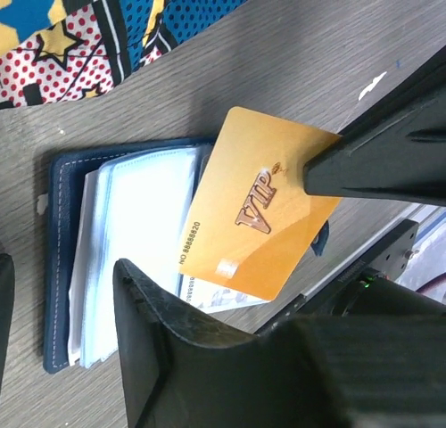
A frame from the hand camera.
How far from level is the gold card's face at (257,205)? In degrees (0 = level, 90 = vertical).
46°.
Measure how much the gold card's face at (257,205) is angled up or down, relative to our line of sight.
Down by 28°.
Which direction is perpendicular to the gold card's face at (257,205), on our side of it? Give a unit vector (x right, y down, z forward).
[0.06, 0.48, -0.88]
